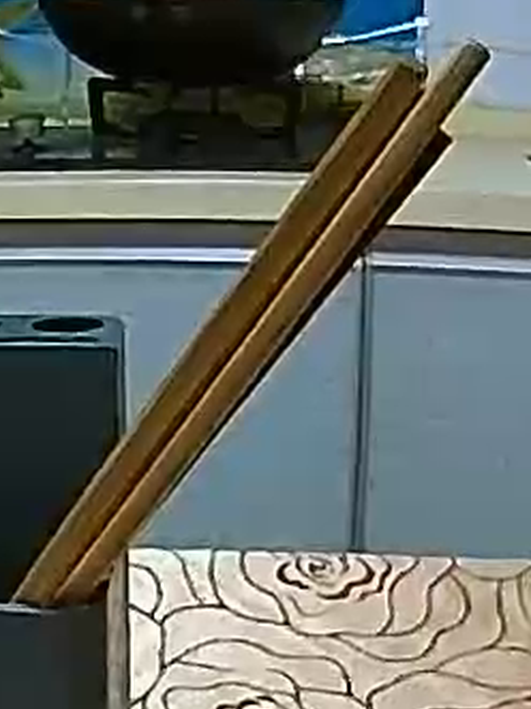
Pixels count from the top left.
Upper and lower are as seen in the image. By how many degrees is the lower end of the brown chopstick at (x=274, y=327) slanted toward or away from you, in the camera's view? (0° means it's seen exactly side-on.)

12 deg away from me.

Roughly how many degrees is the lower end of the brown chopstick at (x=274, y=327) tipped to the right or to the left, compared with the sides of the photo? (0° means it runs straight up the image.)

37 deg to the left.

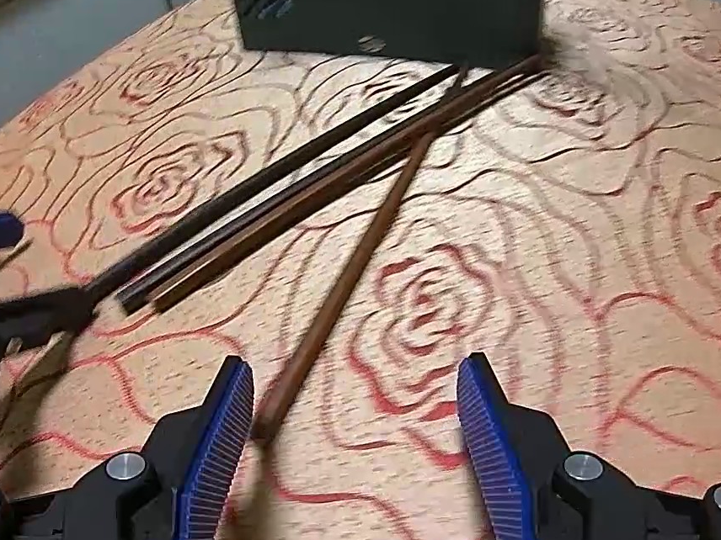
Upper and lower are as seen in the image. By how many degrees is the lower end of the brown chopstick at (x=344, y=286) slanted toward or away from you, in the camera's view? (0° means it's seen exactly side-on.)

41 deg toward me.

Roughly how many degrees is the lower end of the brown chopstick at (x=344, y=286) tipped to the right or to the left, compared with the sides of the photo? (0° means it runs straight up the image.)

30 deg to the left.

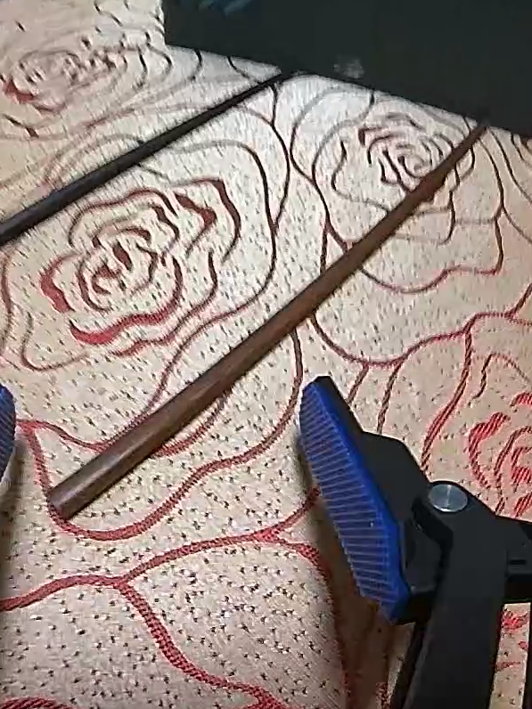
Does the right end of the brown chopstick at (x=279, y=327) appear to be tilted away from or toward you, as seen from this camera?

Away from me.

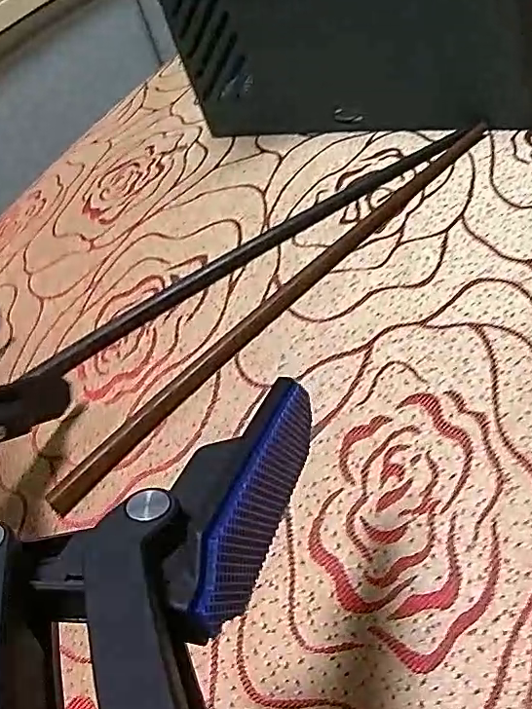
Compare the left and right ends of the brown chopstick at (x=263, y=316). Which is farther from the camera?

The right end.

